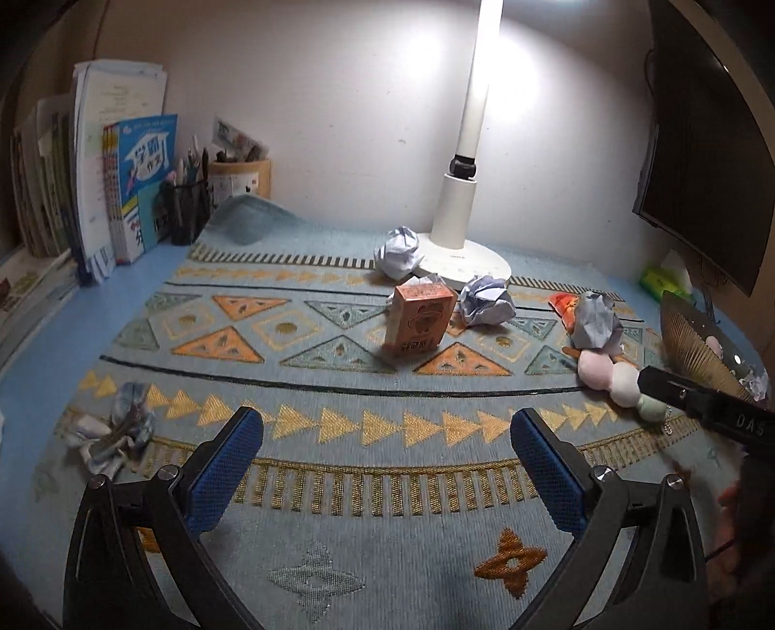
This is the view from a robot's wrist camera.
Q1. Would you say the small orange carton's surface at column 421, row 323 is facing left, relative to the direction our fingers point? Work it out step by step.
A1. Normal (right, down, forward): (0.36, 0.60, -0.72)
Fingers: (-0.02, -0.24, 0.97)
Result: No

